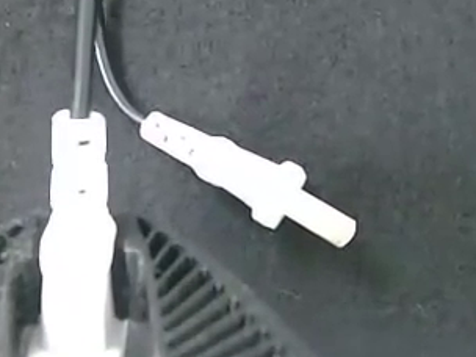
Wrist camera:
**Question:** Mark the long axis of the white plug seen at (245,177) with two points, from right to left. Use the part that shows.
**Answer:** (353,236) and (143,121)

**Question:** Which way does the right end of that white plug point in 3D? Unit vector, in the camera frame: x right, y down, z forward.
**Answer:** [0.82, 0.46, -0.33]

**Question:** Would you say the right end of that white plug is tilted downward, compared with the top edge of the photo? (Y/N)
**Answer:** Y

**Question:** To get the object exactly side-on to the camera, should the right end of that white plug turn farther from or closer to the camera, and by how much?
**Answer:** Turn it farther from the camera by 20 degrees.

